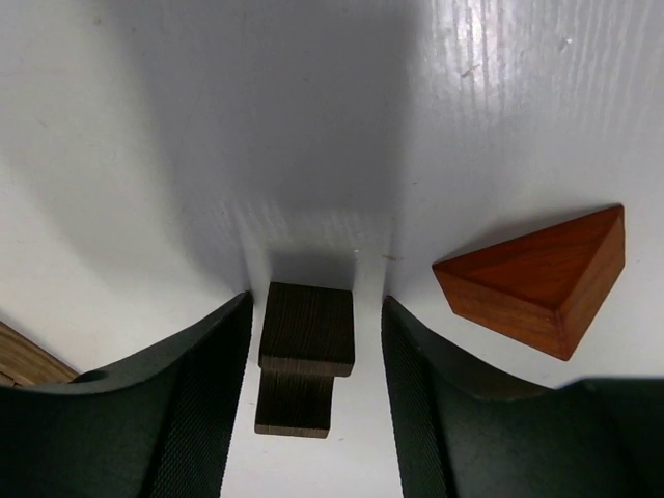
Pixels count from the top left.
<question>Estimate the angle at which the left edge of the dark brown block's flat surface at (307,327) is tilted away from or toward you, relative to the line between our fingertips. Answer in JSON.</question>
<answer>{"direction": "toward", "degrees": 7}</answer>
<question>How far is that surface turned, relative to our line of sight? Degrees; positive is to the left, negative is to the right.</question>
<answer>-5</answer>
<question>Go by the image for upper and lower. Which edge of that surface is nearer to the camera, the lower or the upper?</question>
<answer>lower</answer>
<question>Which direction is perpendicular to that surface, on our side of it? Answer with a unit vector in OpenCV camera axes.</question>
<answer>[0.12, -0.69, -0.71]</answer>
